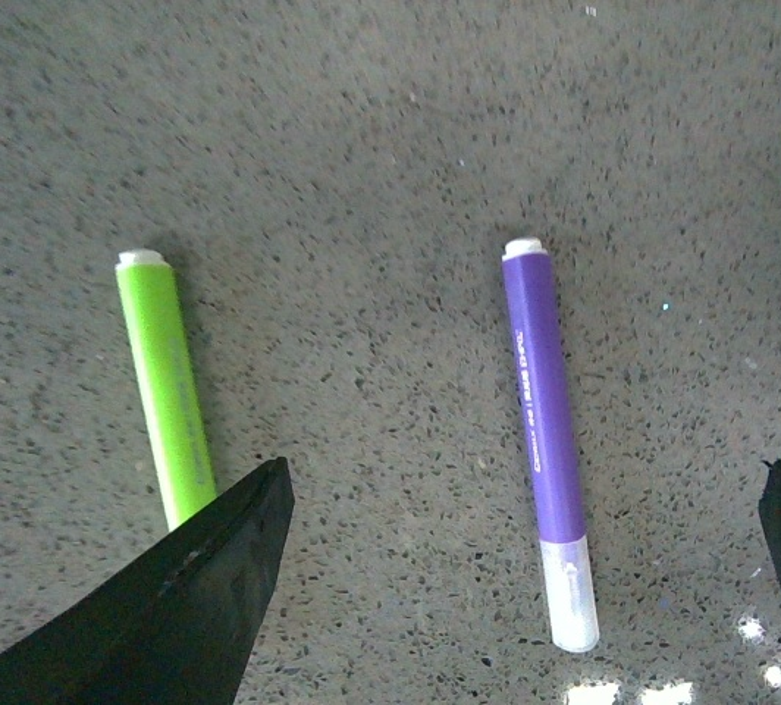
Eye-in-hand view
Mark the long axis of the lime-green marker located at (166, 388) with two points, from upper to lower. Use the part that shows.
(139, 249) and (194, 523)
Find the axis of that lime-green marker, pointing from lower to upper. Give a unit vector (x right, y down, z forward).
(-0.19, -0.98, 0.04)
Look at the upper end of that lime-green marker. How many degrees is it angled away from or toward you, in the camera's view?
3° away
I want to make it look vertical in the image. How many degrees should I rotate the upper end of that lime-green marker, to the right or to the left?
Turn it 11° right
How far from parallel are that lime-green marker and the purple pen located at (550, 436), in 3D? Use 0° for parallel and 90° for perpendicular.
3°
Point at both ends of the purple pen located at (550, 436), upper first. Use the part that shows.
(521, 238) and (581, 651)
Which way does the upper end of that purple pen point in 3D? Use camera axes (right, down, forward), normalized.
(-0.14, -0.99, 0.04)
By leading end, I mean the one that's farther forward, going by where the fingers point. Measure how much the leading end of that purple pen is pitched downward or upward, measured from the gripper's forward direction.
60° up
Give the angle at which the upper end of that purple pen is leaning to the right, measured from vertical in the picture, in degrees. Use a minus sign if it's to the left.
-8
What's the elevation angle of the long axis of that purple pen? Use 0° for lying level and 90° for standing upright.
2°
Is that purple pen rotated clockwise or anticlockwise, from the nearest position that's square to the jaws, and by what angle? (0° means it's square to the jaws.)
11° anticlockwise
